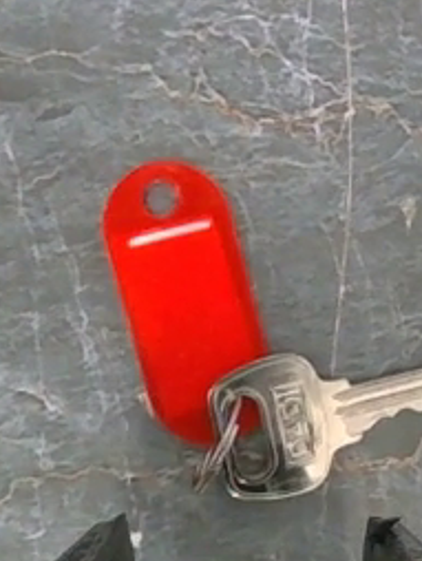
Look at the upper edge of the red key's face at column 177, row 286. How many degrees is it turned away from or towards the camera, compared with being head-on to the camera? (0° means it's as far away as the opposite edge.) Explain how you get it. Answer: Normal (right, down, forward): [0.08, -0.09, -0.99]
Result: Away by 5 deg.
